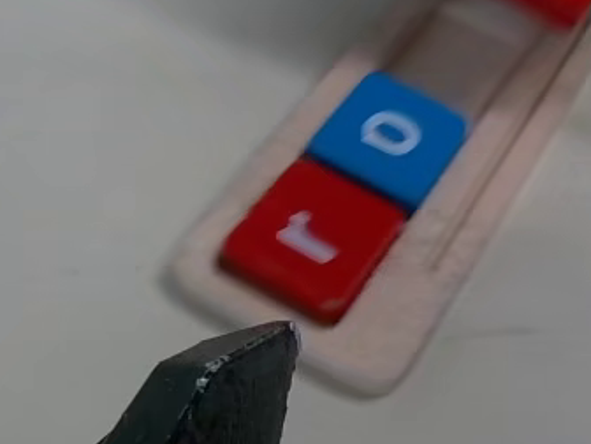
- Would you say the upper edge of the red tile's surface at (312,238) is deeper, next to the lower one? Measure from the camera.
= yep
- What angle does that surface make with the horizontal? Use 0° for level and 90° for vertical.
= 2 degrees
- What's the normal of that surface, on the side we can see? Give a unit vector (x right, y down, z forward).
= [-0.03, -0.52, -0.85]
